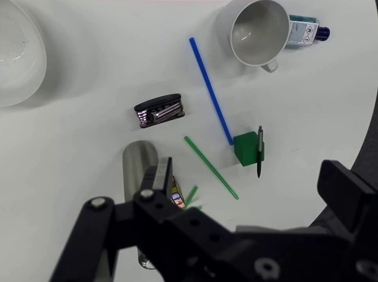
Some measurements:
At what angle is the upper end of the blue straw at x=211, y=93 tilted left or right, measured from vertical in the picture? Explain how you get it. Ends: upper x=190, y=37; lower x=231, y=145
Result: 21 deg left
